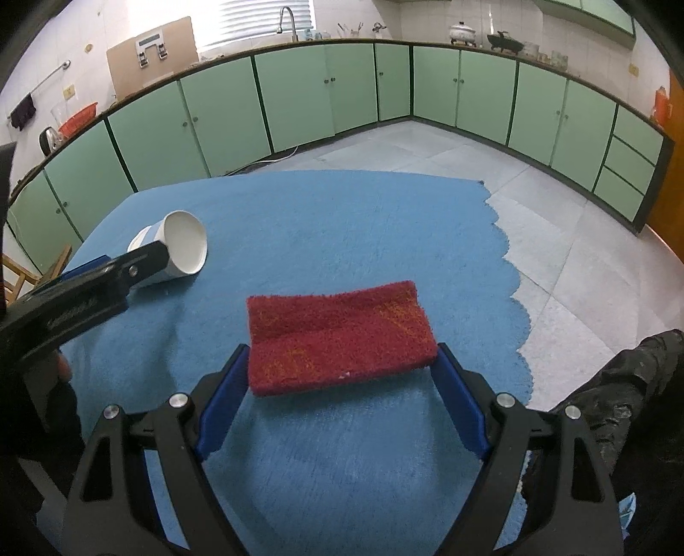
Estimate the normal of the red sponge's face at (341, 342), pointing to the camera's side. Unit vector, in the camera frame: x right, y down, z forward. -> [-0.04, -0.64, -0.77]
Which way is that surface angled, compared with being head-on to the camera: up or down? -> up
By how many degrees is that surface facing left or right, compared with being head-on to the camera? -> left by 3 degrees
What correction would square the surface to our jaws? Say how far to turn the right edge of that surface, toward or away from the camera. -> turn it away from the camera by 3 degrees
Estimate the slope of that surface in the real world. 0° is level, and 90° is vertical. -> 4 degrees
